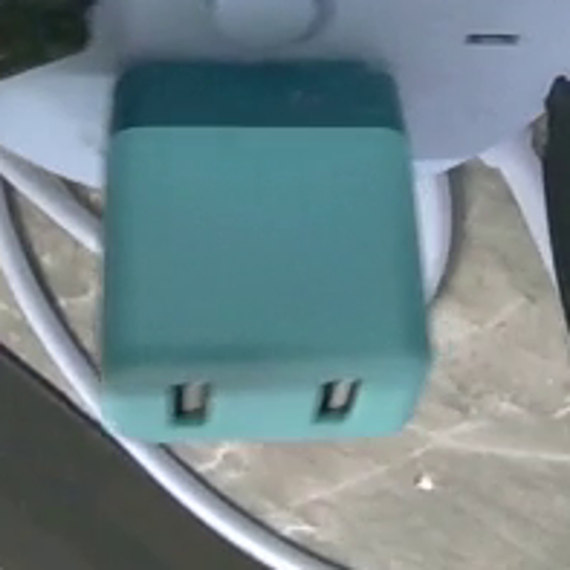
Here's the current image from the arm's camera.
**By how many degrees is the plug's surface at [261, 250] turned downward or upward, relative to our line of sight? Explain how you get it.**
Normal (right, down, forward): (0.01, -0.41, -0.91)
Result: 26 degrees up.

